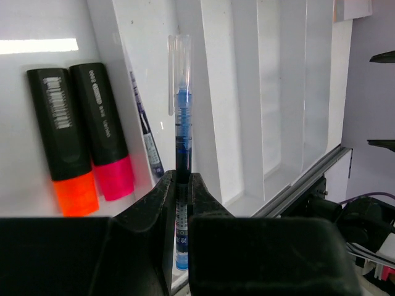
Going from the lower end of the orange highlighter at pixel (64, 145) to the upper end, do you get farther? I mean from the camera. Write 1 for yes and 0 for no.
0
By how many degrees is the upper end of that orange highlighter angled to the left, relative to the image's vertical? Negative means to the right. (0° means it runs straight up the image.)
15
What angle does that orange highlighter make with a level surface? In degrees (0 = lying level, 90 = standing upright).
1 deg
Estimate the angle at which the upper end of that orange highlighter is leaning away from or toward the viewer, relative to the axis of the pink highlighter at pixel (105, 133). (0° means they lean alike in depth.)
0 deg
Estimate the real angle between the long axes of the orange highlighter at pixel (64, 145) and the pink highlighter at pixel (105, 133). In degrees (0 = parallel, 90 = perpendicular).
0 deg
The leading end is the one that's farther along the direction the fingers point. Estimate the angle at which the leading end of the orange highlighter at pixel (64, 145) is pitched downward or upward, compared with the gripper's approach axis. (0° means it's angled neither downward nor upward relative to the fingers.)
upward by 56 deg
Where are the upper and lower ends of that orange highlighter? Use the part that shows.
(44, 68) and (83, 216)
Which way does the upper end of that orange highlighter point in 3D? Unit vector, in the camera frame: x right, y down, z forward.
[-0.10, -0.96, -0.28]
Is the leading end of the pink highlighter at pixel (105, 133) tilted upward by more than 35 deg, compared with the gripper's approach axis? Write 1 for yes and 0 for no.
1
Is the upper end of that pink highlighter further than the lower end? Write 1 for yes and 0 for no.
0
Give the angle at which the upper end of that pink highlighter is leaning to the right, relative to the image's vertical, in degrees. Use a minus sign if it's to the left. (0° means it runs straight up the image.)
-12
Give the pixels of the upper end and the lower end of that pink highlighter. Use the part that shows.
(90, 63) and (119, 198)
